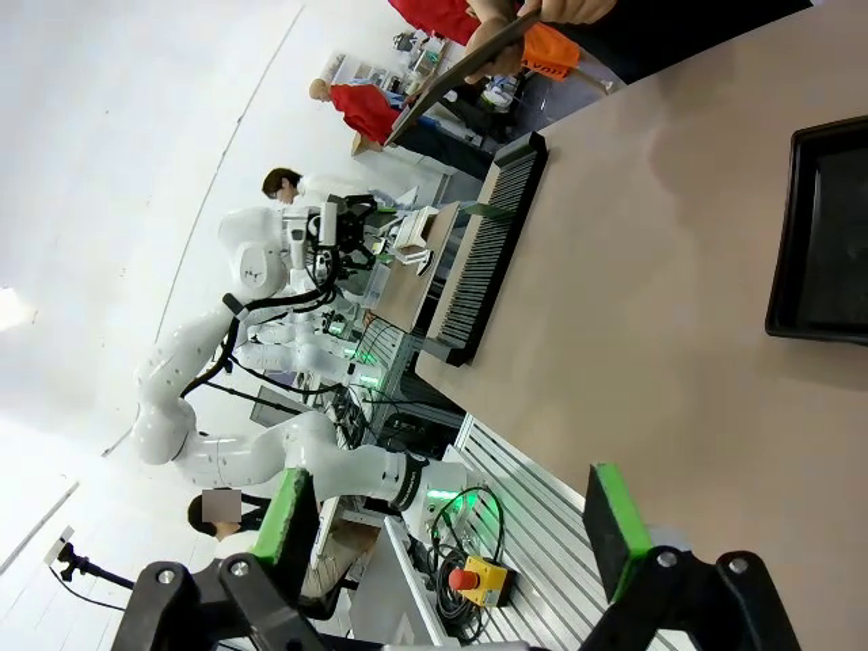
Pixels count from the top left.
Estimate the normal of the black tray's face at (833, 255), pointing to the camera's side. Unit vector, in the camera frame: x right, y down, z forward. (-0.91, -0.34, -0.25)
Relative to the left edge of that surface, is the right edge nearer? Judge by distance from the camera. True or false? True
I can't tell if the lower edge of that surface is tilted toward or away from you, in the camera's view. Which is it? Toward
